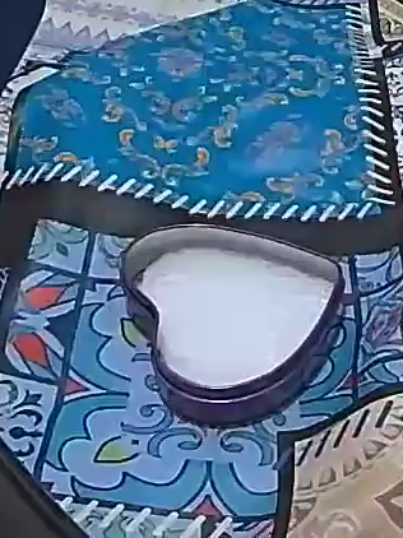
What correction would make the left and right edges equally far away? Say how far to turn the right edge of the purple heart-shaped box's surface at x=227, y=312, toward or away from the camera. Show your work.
Normal (right, down, forward): x=-0.08, y=-0.64, z=-0.77
Result: Turn it away from the camera by 5°
